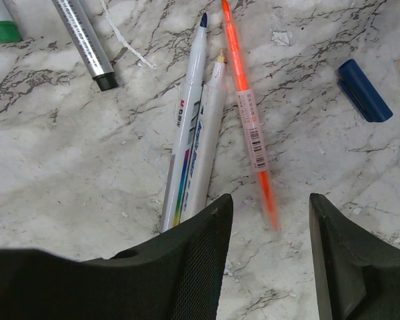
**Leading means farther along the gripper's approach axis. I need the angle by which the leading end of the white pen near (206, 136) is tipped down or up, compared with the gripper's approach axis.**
up by 58°

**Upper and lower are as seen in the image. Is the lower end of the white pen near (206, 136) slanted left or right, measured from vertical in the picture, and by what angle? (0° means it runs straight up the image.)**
left by 11°

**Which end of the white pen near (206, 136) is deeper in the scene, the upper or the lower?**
the lower end

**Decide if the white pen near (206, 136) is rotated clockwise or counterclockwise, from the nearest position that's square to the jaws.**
clockwise

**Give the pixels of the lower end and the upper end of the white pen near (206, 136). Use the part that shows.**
(191, 222) and (223, 48)

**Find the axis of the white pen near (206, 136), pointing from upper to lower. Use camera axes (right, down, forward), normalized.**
(-0.16, 0.92, 0.35)

